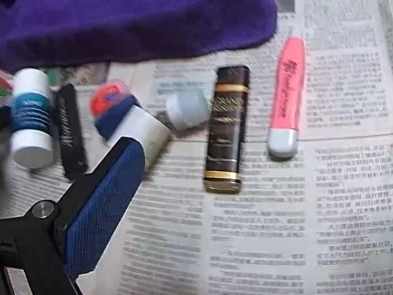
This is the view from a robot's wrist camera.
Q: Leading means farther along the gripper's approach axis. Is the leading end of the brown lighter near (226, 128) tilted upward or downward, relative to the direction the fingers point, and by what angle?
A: Up by 40 degrees
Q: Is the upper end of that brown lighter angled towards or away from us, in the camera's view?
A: Away
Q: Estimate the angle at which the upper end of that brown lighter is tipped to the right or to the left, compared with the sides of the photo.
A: Right by 8 degrees
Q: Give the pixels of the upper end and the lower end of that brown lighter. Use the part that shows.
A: (236, 65) and (218, 192)
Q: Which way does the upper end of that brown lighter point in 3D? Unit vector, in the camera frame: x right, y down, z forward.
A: (0.17, -0.95, 0.27)
